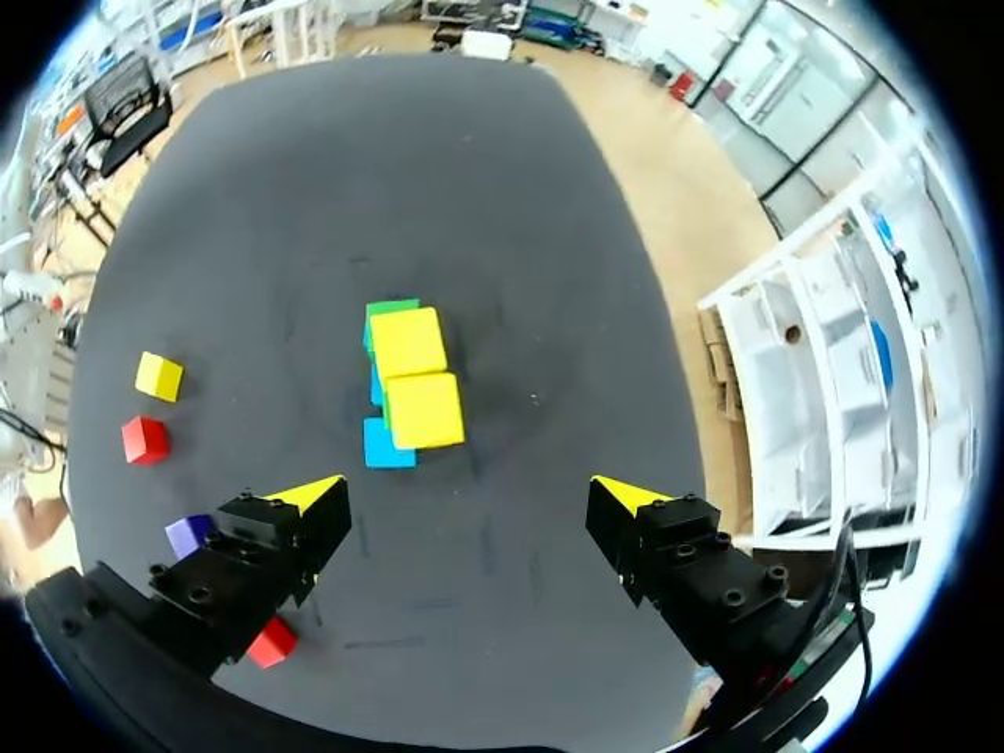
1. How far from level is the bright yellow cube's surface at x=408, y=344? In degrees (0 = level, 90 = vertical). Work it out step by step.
Normal (right, down, forward): (0.19, -0.23, -0.96)
Up: (0.24, -0.26, -0.94)
Result: 4°
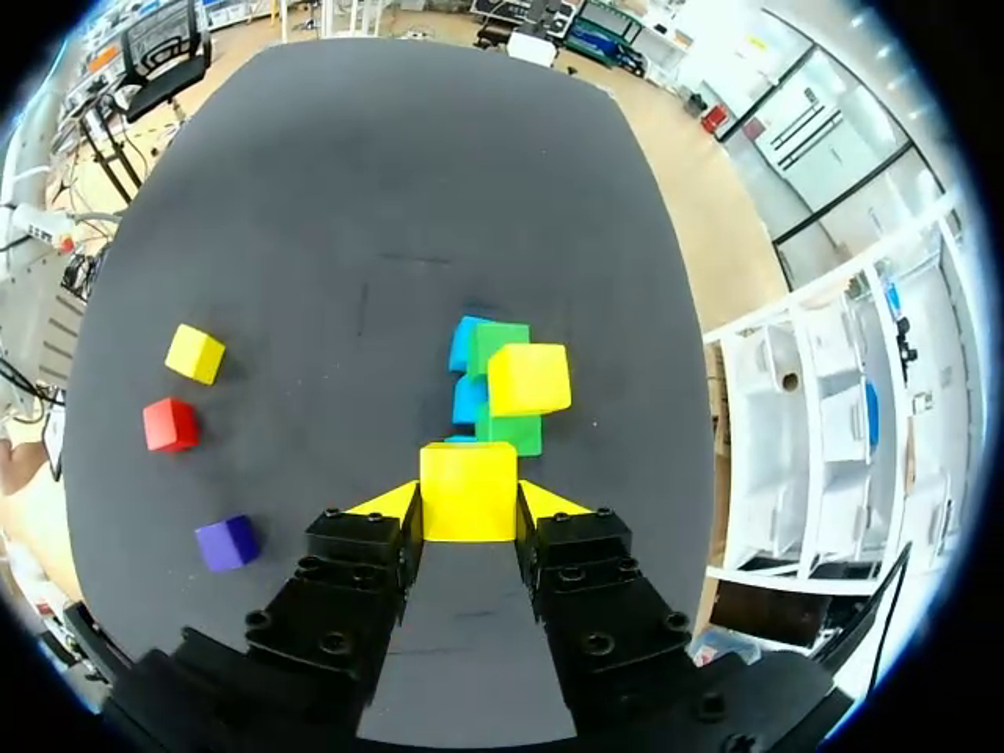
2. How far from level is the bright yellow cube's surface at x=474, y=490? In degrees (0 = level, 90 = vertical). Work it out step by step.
Normal (right, down, forward): (0.20, -0.33, -0.92)
Up: (0.31, -0.21, -0.93)
Result: 9°
